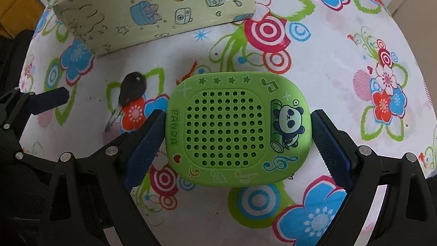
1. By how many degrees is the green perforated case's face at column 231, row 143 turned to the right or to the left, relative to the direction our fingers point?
1° to the left
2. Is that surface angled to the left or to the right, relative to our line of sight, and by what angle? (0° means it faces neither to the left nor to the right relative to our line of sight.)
2° to the left
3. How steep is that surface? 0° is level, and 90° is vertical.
2°
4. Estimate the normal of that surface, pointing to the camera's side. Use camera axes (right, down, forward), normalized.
[-0.11, -0.12, -0.99]
